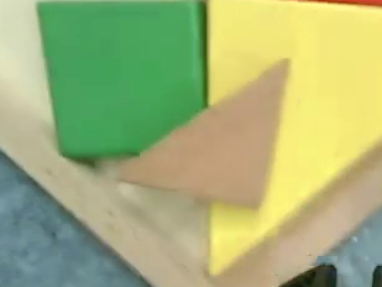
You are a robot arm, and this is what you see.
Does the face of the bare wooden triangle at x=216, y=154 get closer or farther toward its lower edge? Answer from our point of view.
farther
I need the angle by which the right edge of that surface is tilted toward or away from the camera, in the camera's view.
10 degrees toward the camera
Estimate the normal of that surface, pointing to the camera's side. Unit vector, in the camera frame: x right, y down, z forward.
[-0.21, 0.17, -0.96]
